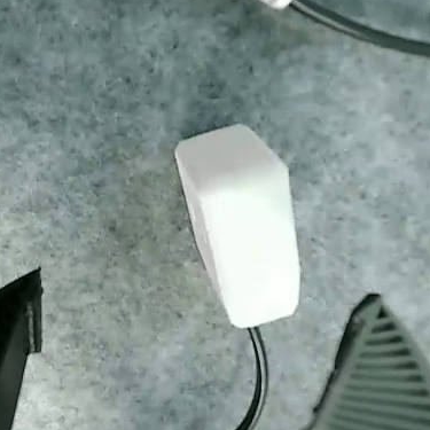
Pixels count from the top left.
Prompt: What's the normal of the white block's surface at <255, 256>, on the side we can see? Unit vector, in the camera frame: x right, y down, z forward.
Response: x=0.19, y=0.51, z=-0.84

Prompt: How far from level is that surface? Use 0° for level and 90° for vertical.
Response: 4 deg

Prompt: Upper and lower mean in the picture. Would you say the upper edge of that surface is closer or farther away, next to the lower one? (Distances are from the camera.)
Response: closer

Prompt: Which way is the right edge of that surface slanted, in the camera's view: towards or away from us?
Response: away from us

